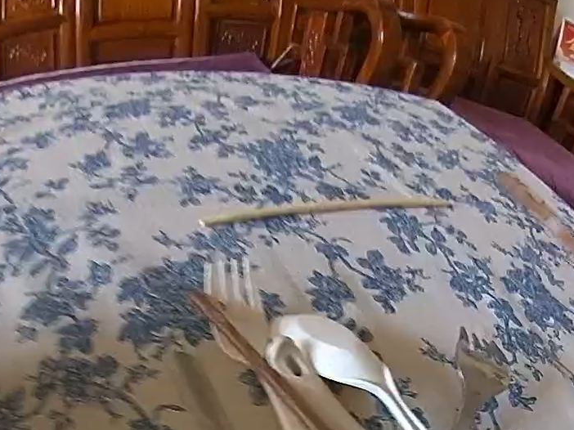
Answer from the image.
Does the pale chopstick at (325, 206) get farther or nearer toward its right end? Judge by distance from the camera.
Farther.
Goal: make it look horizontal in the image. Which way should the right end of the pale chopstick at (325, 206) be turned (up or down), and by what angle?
Turn it 5 degrees down.
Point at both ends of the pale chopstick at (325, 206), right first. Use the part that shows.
(452, 202) and (199, 223)
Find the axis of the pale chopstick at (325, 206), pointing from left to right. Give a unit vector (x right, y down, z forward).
x=0.85, y=-0.11, z=0.51
